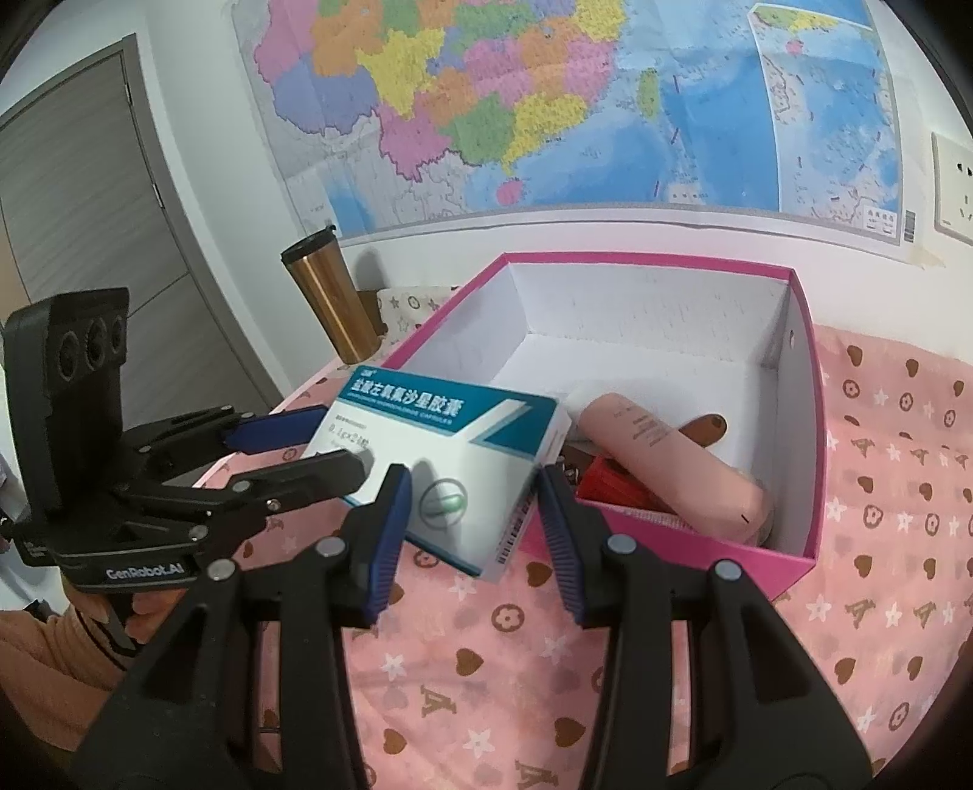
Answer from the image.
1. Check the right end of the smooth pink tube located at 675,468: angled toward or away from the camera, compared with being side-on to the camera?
toward
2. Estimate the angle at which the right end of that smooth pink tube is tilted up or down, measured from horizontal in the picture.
37° down
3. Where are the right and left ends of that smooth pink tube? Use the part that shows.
759,534 and 586,403
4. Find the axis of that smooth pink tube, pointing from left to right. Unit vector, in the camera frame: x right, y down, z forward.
x=0.56, y=0.49, z=-0.67
